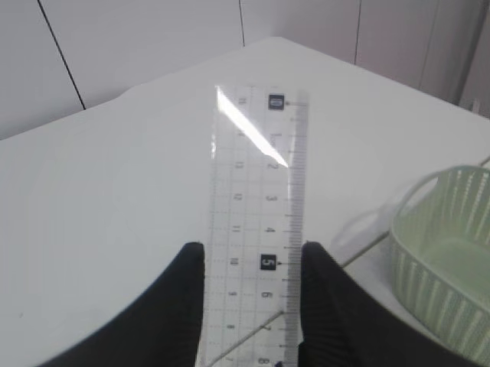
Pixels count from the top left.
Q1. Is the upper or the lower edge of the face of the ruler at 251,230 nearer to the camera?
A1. upper

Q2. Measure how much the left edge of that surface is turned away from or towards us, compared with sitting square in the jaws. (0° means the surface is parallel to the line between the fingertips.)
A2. 1° away

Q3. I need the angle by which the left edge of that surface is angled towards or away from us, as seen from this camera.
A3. 0°

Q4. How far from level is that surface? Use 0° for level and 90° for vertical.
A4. 54°

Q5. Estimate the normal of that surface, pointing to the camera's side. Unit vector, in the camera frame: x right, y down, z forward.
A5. (-0.02, 0.10, -0.99)

